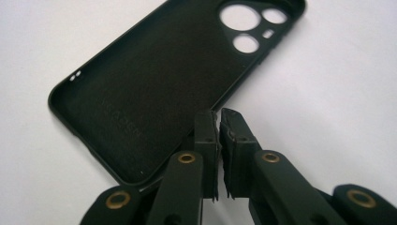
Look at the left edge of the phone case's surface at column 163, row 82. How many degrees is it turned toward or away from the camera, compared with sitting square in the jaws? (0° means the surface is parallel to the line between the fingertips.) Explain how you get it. Normal (right, down, forward): [0.04, -0.39, -0.92]
Line between the fingertips: [1.00, 0.01, 0.01]
Result: toward by 2°
